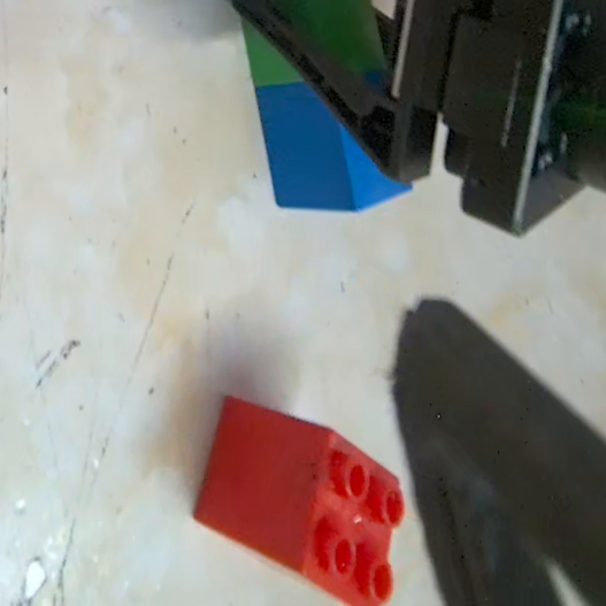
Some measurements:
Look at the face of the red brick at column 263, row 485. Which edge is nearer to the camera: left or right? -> right
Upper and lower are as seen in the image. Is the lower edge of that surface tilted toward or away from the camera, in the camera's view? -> toward
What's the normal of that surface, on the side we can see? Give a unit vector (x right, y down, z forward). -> [-0.56, -0.39, -0.73]
